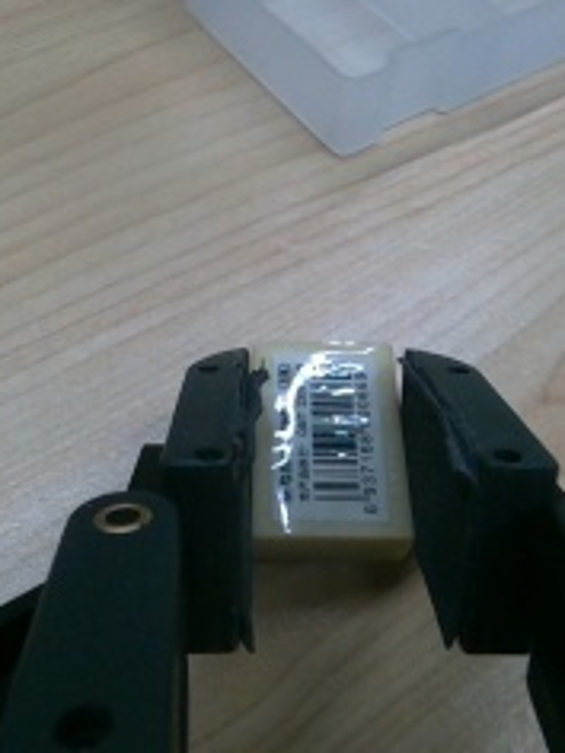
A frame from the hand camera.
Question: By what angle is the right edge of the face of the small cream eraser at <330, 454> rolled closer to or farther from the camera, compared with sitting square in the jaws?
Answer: farther by 2°

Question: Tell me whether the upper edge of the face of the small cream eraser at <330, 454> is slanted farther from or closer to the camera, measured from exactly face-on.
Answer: farther

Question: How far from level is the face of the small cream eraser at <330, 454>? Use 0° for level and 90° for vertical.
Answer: 5°

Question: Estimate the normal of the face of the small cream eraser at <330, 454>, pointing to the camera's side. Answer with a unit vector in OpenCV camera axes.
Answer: x=0.07, y=-0.57, z=-0.82

